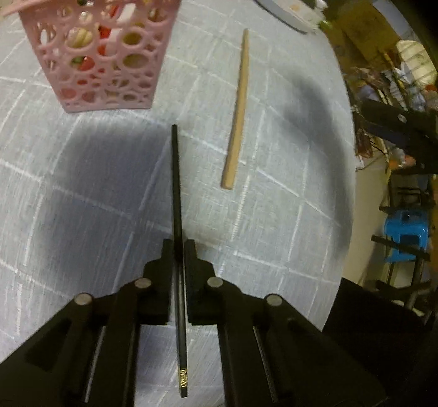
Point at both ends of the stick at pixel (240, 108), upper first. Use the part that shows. (246, 28) and (227, 189)
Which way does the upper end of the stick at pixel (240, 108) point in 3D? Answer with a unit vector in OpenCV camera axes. (0.21, -0.96, 0.19)
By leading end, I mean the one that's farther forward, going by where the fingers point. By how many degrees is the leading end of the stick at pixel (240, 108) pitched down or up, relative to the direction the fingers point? 64° up
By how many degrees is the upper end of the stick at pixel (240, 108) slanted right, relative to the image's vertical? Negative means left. 7
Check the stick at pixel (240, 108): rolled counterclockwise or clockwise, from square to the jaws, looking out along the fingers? Clockwise
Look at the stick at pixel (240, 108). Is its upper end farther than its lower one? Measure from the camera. Yep
